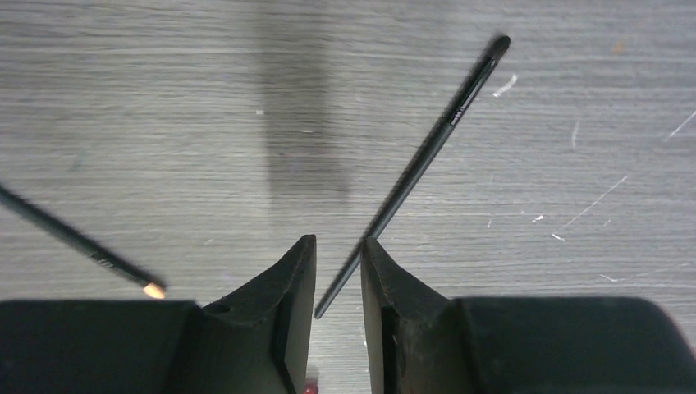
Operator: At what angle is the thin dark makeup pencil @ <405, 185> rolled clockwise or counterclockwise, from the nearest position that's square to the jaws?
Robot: 32° CW
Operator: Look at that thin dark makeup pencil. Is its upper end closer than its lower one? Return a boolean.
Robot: true
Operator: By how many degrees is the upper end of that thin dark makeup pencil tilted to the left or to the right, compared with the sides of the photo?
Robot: 34° right
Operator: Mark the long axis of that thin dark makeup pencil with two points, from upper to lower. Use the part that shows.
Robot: <507, 36> and <314, 317>
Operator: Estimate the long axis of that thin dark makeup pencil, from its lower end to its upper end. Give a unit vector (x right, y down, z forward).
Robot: x=0.50, y=-0.80, z=-0.34
